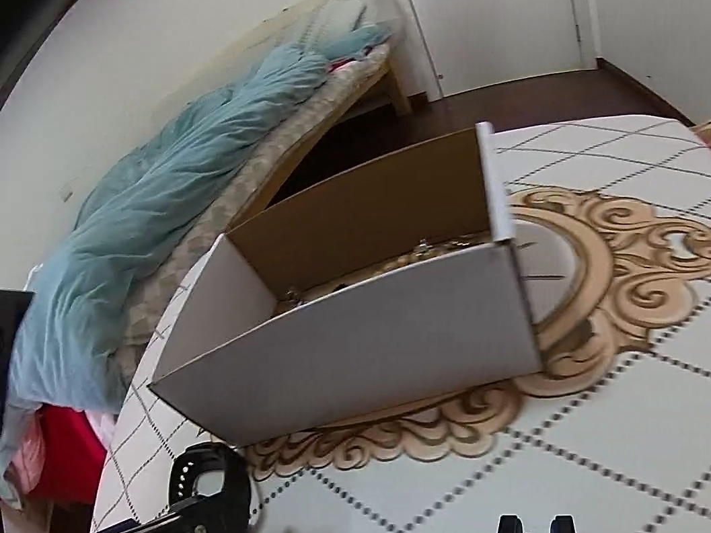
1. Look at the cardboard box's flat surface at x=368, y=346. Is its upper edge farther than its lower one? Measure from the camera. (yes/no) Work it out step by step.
Normal (right, down, forward): (-0.12, 0.61, -0.78)
Result: no
